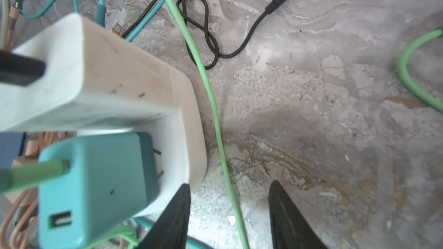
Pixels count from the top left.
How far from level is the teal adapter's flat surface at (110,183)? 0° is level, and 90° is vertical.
89°
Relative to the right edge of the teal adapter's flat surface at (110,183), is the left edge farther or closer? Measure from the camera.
closer
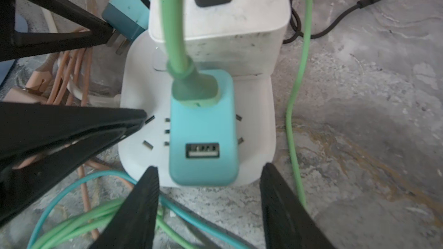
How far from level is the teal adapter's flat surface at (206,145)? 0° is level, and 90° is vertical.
3°
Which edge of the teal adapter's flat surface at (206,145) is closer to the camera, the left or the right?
right
